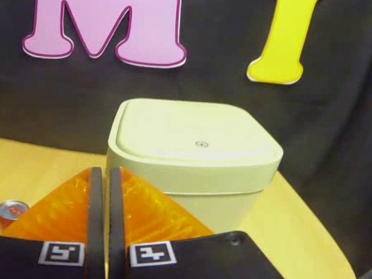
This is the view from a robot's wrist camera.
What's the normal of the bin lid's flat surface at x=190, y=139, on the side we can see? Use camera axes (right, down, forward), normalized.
(0.16, -0.87, -0.46)
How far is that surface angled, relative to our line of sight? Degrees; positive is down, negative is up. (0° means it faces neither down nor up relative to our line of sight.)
-63
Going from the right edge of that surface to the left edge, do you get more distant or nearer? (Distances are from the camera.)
Nearer.
